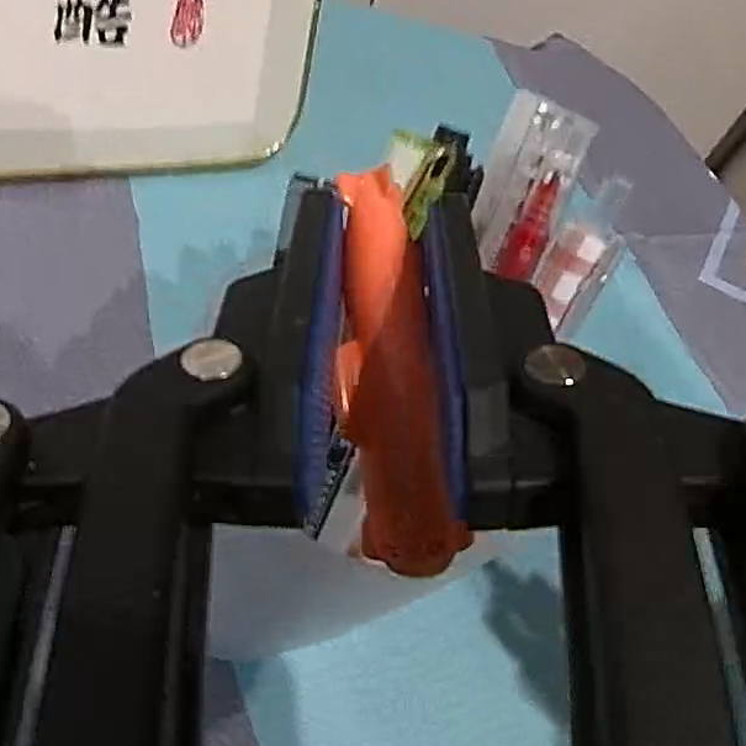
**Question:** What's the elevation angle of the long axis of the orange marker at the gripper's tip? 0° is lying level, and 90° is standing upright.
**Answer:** 19 deg.

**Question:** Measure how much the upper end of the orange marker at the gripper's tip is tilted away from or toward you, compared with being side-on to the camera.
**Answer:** 11 deg away.

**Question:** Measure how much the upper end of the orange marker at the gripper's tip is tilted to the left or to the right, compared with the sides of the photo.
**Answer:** 6 deg left.

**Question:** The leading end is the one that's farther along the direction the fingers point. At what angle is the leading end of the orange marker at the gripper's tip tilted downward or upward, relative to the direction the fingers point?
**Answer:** 38 deg up.

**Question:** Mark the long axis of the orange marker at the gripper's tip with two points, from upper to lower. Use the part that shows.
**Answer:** (367, 169) and (411, 578)

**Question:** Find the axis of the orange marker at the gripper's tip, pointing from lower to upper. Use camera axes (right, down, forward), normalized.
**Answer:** (-0.09, -0.98, 0.18)

